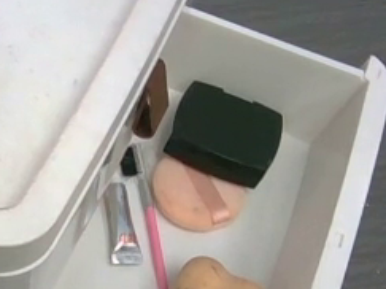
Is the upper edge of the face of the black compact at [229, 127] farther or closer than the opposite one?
Farther.
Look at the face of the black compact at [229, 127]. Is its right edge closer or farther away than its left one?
Farther away.
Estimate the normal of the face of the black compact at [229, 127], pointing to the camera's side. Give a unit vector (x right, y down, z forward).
(0.34, -0.63, -0.70)
